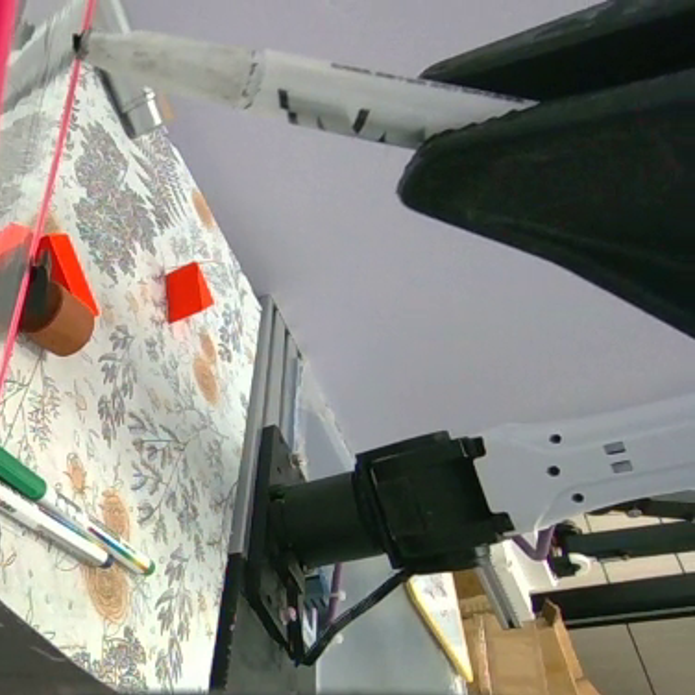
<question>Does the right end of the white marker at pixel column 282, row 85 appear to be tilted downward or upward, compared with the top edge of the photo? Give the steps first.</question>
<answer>Ends: right column 515, row 135; left column 78, row 41
Result: downward</answer>
